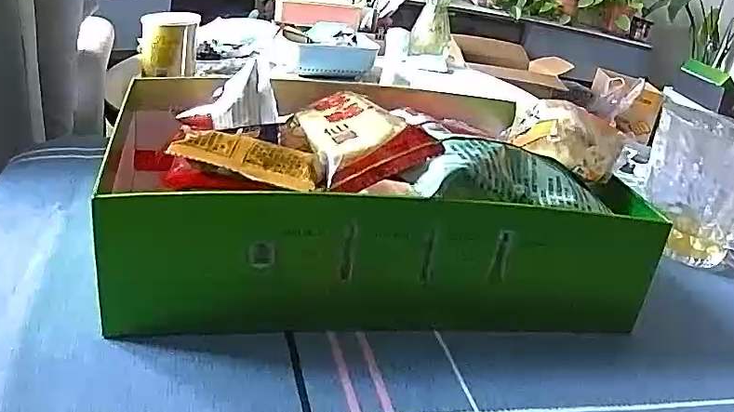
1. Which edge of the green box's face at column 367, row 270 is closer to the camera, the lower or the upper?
upper
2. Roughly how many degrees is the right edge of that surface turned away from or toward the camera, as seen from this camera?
14° away
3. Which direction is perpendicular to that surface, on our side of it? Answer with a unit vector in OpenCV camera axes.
[0.21, 0.42, -0.88]
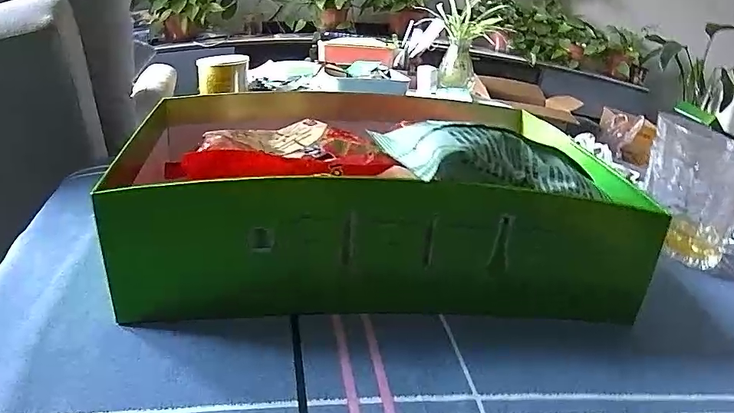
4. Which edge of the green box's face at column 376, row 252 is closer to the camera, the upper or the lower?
upper
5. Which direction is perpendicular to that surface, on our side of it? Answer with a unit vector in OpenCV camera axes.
[0.15, 0.38, -0.91]
